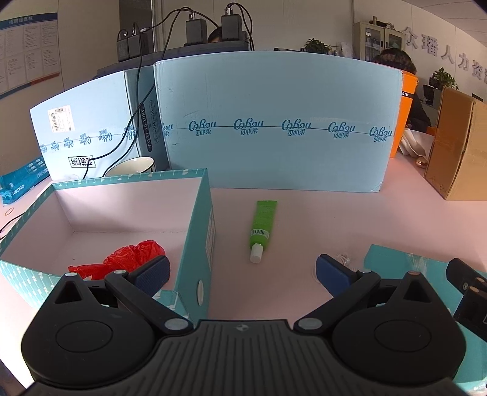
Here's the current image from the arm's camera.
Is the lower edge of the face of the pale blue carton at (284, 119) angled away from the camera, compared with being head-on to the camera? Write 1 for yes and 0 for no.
1

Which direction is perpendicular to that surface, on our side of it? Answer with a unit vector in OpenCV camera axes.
(-0.09, 0.56, -0.83)

